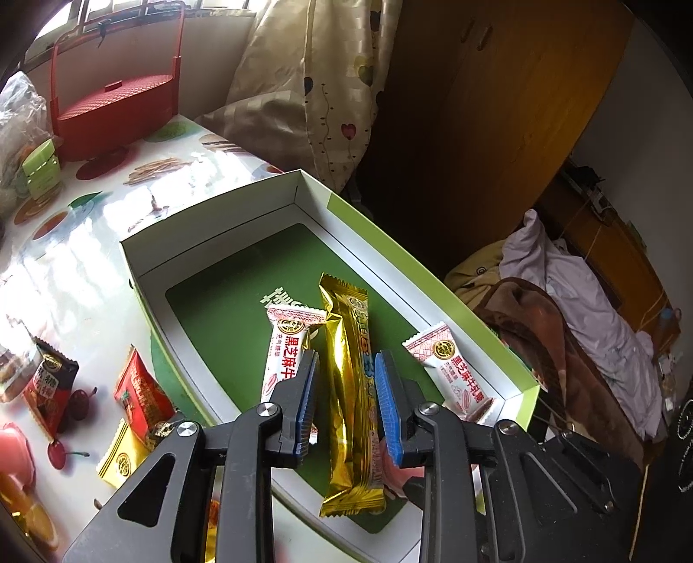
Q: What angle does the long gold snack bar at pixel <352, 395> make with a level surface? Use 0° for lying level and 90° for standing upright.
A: 1 deg.
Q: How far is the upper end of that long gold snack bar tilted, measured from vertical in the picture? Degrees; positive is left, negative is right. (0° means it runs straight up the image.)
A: 3
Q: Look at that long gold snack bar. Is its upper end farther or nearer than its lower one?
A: Farther.
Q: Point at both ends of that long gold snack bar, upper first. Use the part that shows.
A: <345, 272> and <358, 515>
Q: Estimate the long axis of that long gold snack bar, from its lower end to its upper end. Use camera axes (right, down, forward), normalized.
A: x=-0.05, y=-0.80, z=0.59
